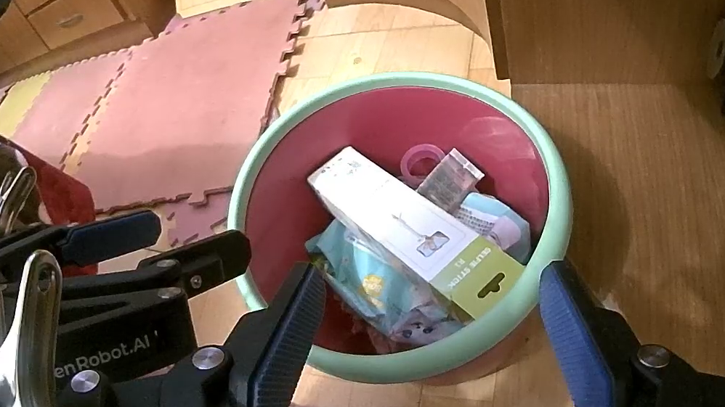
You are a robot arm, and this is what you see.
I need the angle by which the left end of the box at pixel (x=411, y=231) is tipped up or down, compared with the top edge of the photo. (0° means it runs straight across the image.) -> 37° up.
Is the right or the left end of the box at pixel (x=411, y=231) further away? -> Left.
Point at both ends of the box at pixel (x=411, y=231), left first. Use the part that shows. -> (x=321, y=160) and (x=503, y=298)
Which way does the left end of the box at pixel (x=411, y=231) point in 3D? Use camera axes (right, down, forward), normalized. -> x=-0.62, y=-0.50, z=0.61
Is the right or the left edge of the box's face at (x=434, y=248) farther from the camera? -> Left.
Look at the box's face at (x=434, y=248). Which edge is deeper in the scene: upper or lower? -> Upper.
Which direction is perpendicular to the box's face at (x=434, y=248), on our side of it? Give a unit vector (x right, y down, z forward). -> x=-0.32, y=-0.57, z=-0.76
